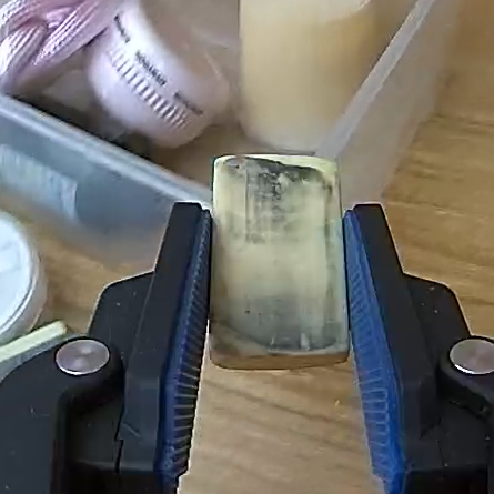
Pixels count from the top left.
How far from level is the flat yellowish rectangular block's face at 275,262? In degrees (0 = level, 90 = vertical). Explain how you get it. Normal (right, down, forward): x=-0.03, y=-0.27, z=-0.96
Up: x=-0.06, y=-0.60, z=-0.80
Result: 21°.
